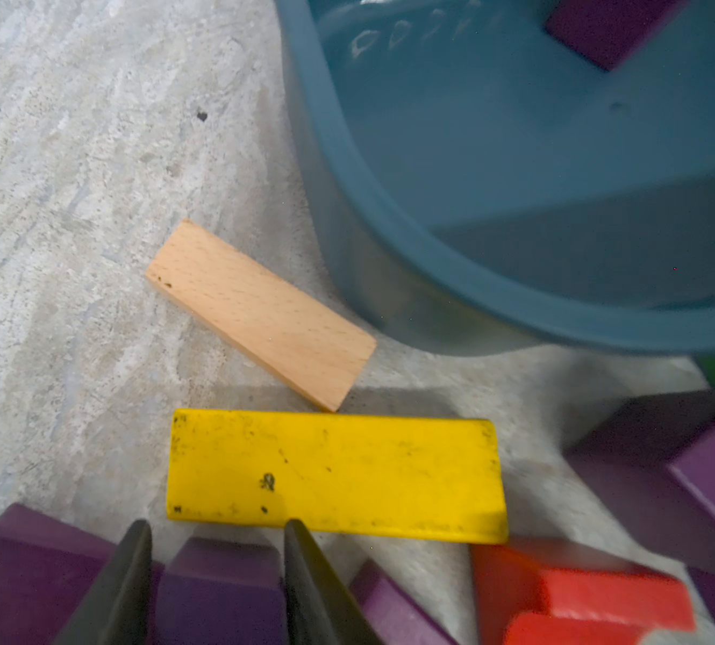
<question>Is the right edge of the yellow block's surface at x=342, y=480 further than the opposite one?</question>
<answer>Yes</answer>
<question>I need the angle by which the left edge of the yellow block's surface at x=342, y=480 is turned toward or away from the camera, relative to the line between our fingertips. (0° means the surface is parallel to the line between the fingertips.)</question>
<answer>Away from the camera by 8°</answer>
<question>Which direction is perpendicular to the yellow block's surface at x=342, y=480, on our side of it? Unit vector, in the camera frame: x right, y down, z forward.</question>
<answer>[0.21, -0.24, -0.95]</answer>
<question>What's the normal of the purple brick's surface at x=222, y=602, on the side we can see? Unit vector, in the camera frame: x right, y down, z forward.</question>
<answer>[0.25, -0.29, -0.92]</answer>
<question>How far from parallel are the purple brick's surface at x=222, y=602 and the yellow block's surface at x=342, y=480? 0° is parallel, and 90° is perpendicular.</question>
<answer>4°</answer>
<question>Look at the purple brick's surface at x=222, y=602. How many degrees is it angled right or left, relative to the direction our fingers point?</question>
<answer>Left by 8°</answer>
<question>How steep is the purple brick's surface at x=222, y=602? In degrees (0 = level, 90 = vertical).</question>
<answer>3°</answer>
